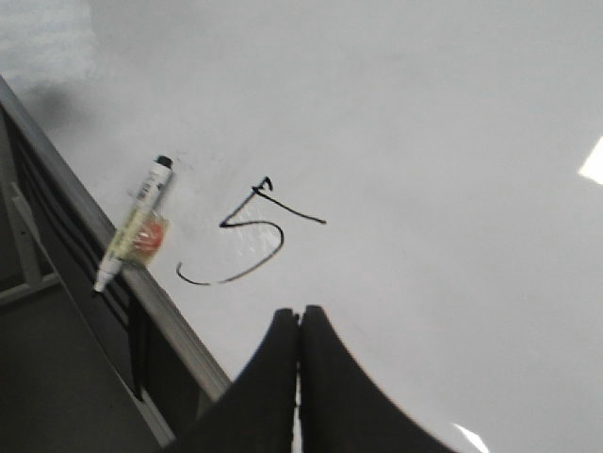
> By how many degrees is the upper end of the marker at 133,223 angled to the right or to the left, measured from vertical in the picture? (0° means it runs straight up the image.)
To the right by 29°
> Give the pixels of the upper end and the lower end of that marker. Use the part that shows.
169,158 and 95,291
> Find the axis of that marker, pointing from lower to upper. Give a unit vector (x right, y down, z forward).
(0.42, -0.89, 0.15)
